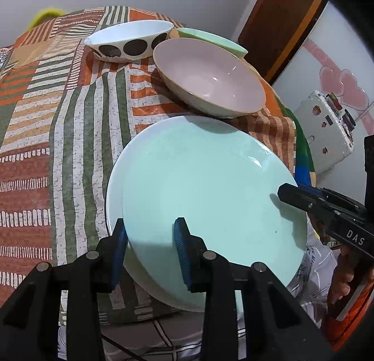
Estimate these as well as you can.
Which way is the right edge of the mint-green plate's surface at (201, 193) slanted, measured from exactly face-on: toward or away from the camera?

Away.

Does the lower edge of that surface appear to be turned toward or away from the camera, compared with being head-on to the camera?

Toward.

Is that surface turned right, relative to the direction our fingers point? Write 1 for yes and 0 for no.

1

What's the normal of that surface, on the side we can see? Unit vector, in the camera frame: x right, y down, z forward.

(0.32, -0.41, -0.85)

